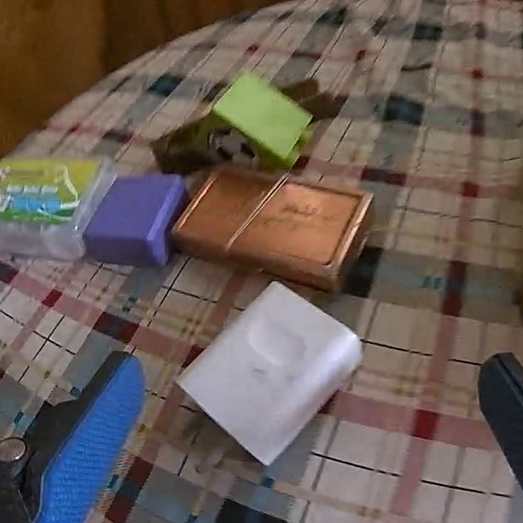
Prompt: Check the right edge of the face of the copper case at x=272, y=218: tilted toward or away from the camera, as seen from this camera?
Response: toward

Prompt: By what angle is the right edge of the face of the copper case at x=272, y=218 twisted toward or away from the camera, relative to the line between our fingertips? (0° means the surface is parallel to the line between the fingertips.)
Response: 10 degrees toward

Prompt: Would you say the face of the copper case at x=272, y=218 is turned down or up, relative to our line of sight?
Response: up

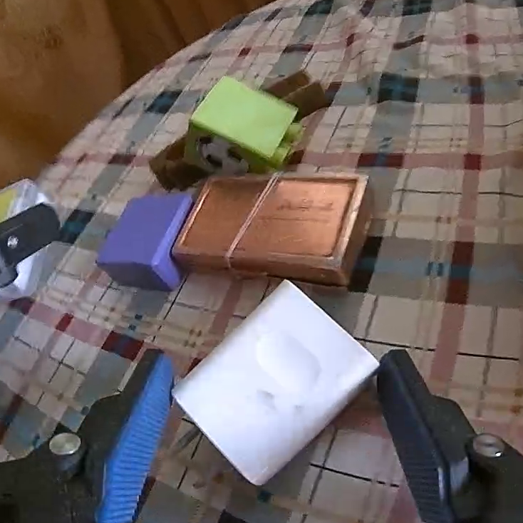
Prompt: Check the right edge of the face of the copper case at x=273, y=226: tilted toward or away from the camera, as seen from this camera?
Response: toward

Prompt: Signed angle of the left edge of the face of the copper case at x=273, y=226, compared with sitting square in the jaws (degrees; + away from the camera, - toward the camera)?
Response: 23

